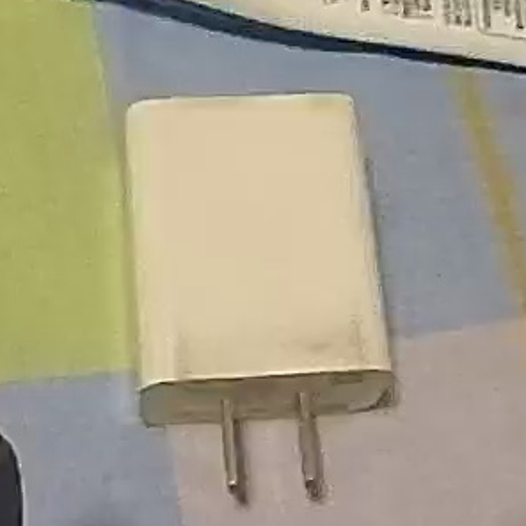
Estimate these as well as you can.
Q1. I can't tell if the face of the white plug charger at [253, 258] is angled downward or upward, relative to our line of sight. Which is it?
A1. up

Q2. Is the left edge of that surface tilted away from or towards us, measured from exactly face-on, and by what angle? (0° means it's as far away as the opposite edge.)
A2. 6 deg towards

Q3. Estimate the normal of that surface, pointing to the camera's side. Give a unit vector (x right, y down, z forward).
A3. [0.10, -0.35, -0.93]

